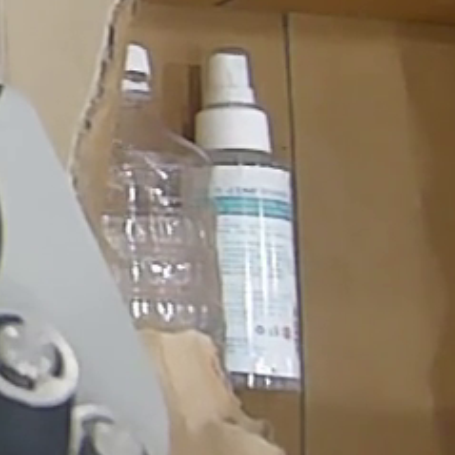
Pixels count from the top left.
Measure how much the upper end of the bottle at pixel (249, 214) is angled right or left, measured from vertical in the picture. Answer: Left by 9°.
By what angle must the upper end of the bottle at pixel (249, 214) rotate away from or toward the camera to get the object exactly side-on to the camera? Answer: Turn it toward the camera by 16°.
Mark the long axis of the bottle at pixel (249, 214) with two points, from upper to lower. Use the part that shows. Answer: (223, 50) and (274, 388)
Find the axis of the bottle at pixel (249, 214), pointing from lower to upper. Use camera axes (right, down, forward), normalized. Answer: (-0.08, -0.96, 0.26)
